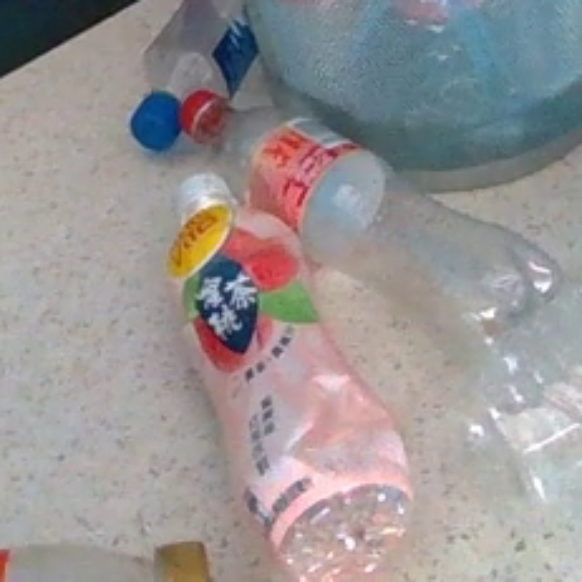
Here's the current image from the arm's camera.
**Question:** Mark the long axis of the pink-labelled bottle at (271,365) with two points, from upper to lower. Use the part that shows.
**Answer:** (190,178) and (366,578)

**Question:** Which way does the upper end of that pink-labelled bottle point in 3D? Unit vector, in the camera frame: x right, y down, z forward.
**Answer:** [-0.35, -0.68, 0.64]

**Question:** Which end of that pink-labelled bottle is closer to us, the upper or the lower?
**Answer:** lower

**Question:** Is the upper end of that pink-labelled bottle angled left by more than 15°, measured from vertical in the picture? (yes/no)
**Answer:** yes

